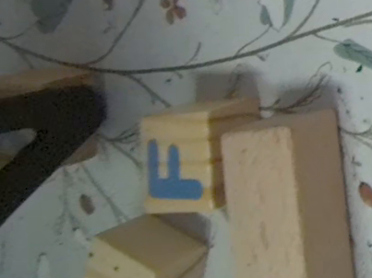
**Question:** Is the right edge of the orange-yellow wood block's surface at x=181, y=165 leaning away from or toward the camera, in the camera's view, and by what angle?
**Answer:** Toward by 60 degrees.

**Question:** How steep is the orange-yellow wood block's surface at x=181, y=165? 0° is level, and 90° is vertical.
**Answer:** 1 degree.

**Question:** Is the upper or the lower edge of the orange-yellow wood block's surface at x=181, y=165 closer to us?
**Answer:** Upper.

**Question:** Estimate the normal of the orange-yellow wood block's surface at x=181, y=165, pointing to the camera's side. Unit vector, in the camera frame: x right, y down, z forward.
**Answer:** [-0.84, 0.23, -0.49]

